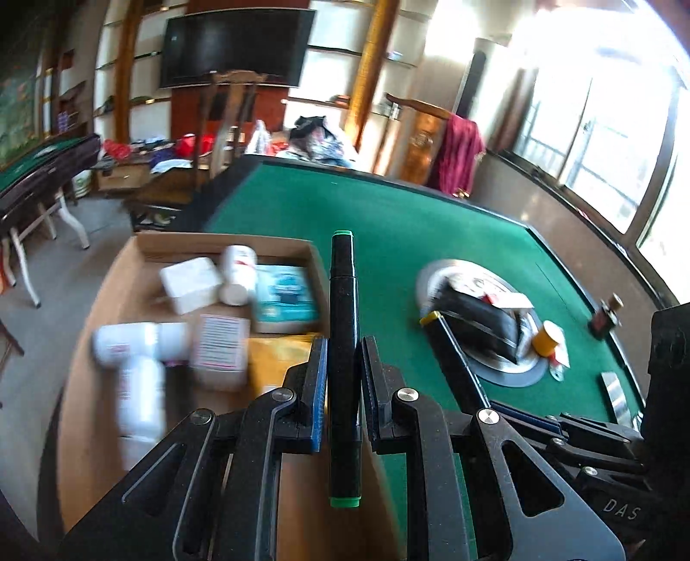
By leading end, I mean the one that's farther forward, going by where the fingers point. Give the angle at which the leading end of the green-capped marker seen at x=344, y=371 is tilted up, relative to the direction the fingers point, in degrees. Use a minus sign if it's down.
41

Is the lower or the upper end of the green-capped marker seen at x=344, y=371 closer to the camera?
lower

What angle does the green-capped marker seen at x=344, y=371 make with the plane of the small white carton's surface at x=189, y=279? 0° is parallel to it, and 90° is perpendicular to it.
14°

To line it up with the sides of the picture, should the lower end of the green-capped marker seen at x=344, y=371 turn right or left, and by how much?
turn it left by 1°

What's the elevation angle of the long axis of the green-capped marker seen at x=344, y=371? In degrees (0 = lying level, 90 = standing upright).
14°

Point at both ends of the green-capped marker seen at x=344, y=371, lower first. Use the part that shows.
x=346, y=508 and x=342, y=231

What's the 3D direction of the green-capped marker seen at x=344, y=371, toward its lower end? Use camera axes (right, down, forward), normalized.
[0.02, 0.83, -0.56]

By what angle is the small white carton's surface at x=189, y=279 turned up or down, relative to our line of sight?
up by 47°

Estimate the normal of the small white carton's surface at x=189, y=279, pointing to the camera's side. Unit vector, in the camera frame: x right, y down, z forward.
[0.28, -0.73, -0.63]

